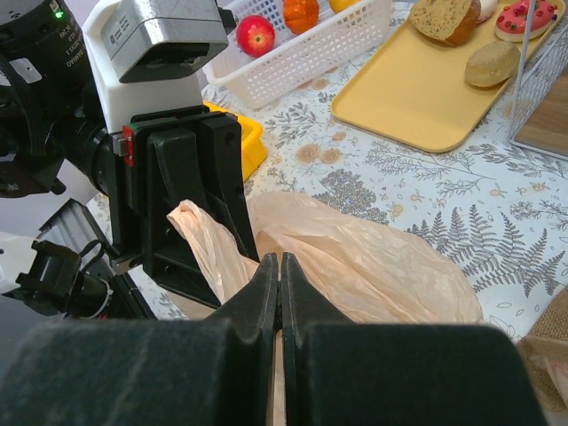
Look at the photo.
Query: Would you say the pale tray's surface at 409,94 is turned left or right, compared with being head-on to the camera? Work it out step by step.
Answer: Normal (right, down, forward): (-0.39, -0.50, -0.77)
Result: left
